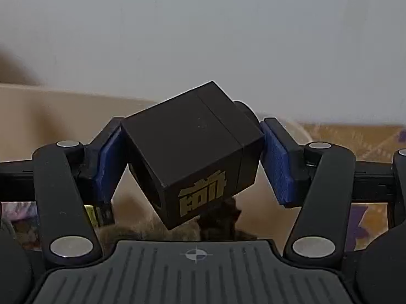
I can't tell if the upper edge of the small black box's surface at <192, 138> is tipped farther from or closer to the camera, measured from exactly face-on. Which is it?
farther
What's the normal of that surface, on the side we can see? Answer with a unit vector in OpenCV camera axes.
(-0.01, -0.54, -0.84)
